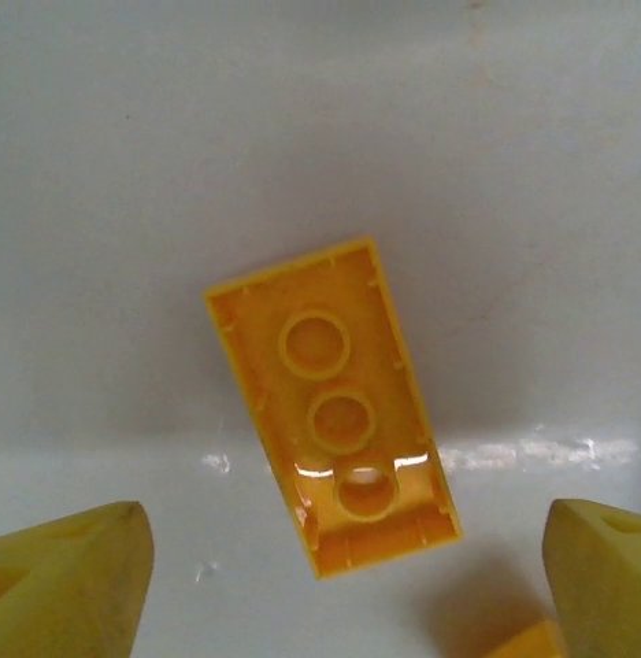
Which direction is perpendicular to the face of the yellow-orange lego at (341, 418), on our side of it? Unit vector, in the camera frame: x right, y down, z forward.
x=-0.04, y=0.30, z=-0.95

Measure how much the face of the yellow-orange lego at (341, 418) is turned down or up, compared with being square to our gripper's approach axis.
8° up

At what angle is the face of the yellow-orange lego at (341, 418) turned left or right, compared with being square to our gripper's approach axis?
0°

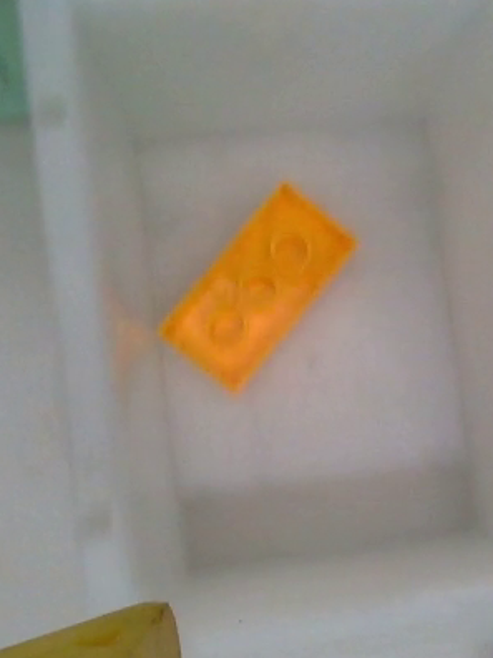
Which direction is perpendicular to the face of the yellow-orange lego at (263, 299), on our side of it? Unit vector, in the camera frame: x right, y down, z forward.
x=0.06, y=-0.10, z=-0.99

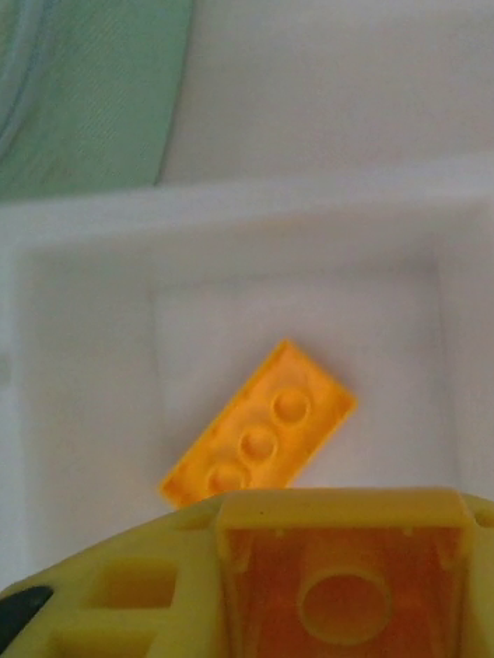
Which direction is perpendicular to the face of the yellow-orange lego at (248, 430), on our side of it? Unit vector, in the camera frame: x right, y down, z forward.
x=-0.13, y=-0.11, z=-0.98

